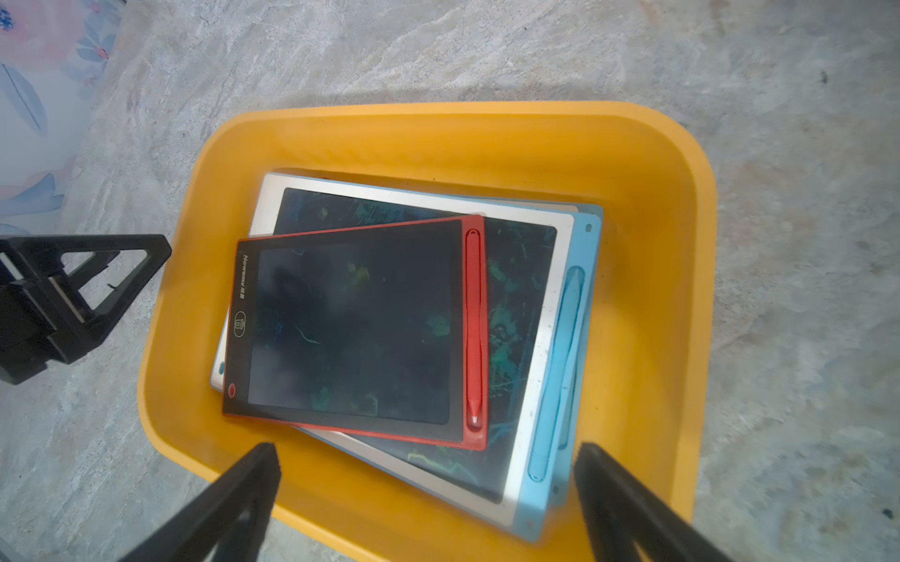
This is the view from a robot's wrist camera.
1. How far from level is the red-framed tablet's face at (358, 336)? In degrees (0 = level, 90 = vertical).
2°
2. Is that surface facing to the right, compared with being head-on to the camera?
no
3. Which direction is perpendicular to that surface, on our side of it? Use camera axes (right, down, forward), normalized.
[-0.27, -0.12, -0.96]
